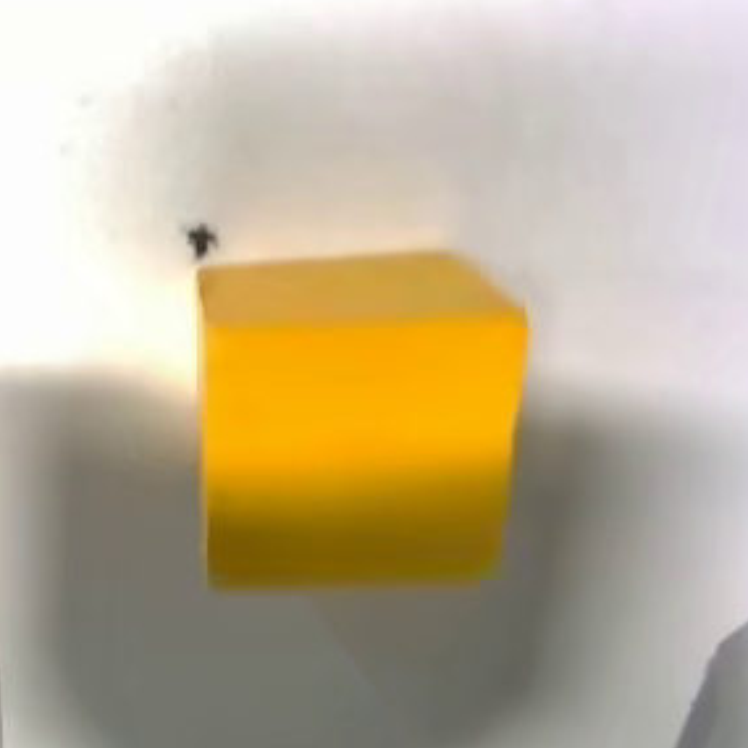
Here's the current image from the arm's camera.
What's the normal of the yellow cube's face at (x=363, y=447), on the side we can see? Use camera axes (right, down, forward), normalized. (0.20, 0.28, -0.94)
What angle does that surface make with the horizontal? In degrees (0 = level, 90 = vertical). 3°
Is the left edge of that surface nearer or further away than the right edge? Nearer
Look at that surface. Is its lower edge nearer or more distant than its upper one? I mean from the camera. More distant
